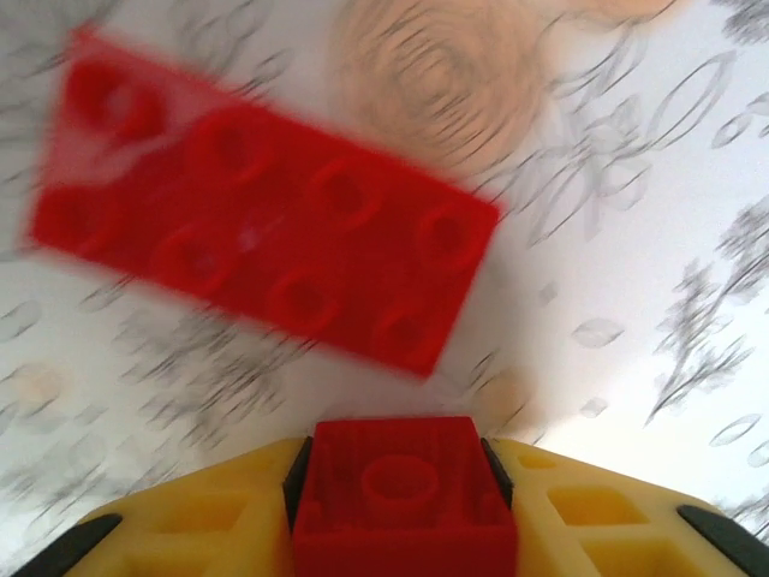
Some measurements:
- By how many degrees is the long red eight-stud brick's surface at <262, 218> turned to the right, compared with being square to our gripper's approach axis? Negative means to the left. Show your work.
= Normal (right, down, forward): (0.06, 0.26, -0.96)
Fingers: (0.01, -0.43, 0.90)
Result: 4
